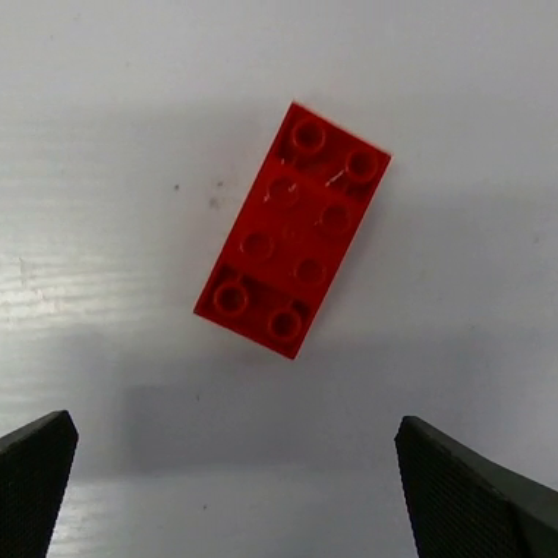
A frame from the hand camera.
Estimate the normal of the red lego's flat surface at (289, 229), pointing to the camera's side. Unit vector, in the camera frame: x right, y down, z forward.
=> [0.12, -0.04, -0.99]
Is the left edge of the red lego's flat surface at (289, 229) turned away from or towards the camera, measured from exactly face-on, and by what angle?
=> 8 deg towards the camera.
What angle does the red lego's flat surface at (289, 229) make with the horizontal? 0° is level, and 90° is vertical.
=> 2 deg.
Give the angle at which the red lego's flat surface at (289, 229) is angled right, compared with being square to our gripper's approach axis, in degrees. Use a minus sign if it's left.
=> 7
